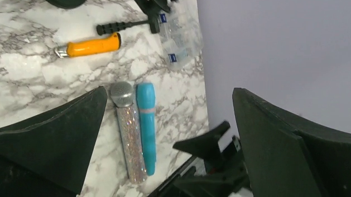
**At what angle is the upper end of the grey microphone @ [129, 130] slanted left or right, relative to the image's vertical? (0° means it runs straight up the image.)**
Left by 10°.

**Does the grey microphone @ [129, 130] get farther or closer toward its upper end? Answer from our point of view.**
Closer.

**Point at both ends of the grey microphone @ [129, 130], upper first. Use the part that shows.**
[121, 81] and [138, 183]

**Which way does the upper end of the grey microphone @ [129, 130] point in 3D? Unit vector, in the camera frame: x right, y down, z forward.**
x=-0.11, y=-0.94, z=-0.33

